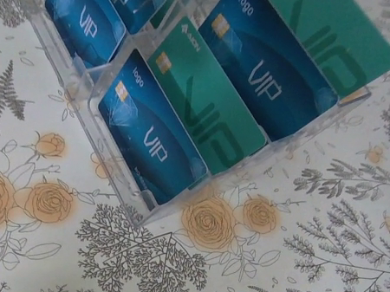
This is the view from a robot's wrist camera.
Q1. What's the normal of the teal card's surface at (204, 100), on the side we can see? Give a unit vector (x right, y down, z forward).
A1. [-0.55, 0.07, -0.83]

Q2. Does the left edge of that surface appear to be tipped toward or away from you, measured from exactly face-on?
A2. Away

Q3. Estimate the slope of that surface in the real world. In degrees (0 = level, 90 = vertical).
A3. 69 deg

